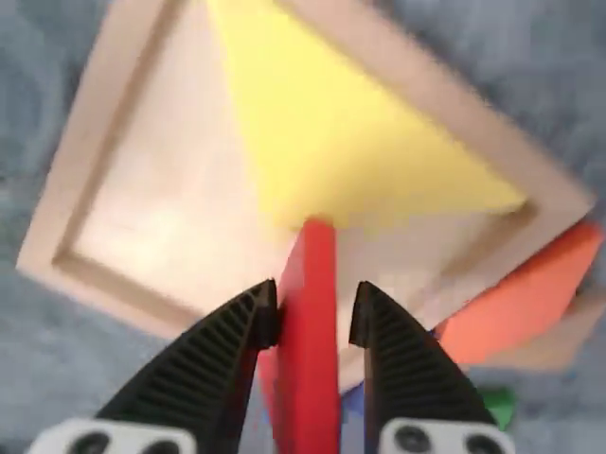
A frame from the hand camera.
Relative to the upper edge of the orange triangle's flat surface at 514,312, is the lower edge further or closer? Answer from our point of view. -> further
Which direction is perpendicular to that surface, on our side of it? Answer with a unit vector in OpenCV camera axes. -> x=-0.08, y=0.58, z=-0.81
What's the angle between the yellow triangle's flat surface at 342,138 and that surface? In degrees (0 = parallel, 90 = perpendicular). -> 3 degrees
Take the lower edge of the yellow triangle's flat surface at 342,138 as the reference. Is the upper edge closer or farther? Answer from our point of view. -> closer
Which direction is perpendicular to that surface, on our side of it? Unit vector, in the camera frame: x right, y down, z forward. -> x=-0.13, y=0.59, z=-0.79
